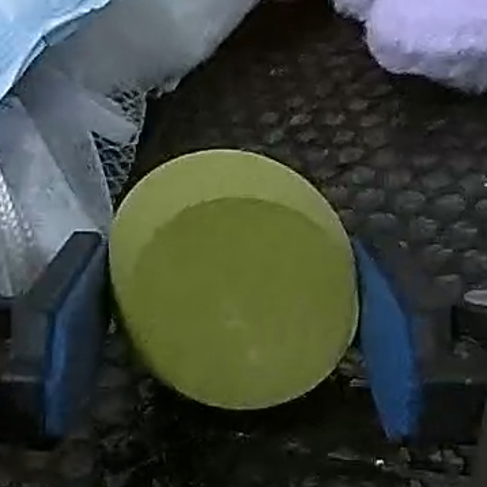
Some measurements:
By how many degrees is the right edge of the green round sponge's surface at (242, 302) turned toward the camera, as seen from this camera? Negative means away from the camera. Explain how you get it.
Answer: Normal (right, down, forward): (0.01, 0.26, -0.97)
Result: -1
